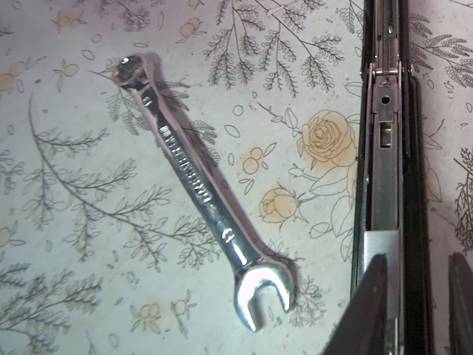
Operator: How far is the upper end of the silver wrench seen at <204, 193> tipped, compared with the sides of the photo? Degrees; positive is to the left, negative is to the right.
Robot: 31
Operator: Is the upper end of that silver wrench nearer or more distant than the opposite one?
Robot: More distant.
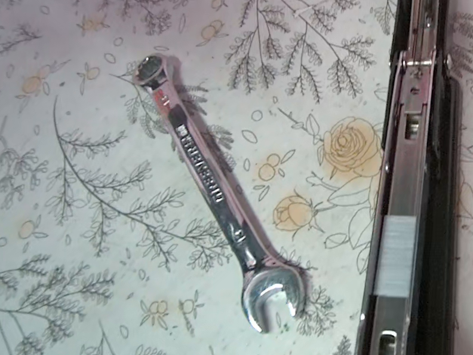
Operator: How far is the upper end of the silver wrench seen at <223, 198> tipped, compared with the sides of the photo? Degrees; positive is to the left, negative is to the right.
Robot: 30
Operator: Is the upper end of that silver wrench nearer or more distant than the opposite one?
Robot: More distant.
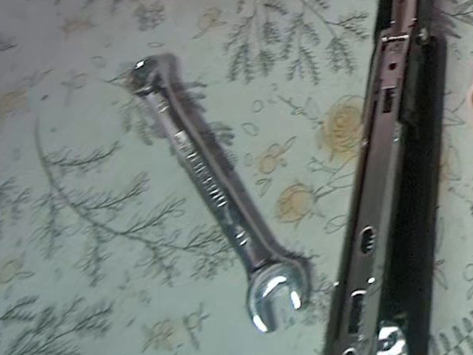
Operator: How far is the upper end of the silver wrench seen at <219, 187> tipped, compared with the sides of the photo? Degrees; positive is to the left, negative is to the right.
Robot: 31
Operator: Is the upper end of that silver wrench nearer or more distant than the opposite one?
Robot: More distant.
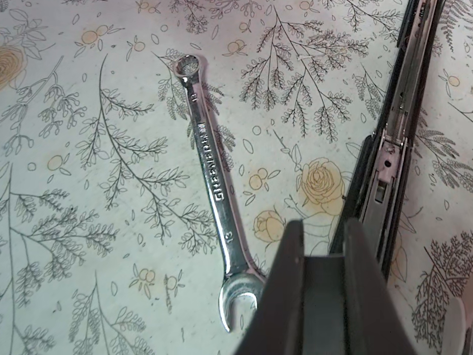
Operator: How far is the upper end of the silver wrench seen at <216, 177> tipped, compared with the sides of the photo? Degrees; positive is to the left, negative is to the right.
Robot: 14
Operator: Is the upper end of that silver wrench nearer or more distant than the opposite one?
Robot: More distant.
